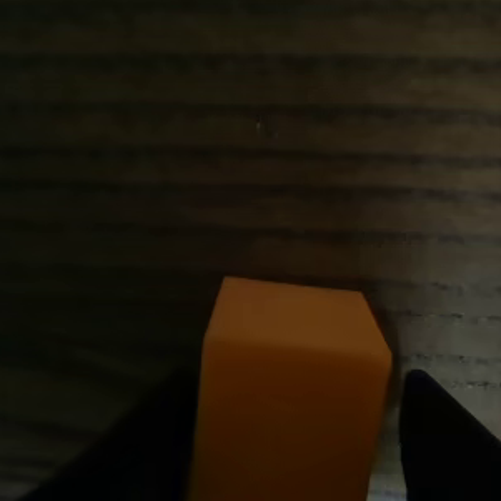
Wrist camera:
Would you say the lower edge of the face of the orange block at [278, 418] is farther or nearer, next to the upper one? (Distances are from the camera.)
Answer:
farther
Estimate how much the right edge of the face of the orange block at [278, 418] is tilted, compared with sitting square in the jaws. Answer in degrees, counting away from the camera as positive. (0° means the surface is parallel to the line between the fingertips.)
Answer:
6
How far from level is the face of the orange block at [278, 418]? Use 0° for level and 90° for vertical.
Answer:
1°
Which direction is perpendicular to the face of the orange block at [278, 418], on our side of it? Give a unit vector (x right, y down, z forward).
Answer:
(-0.04, 0.20, -0.98)
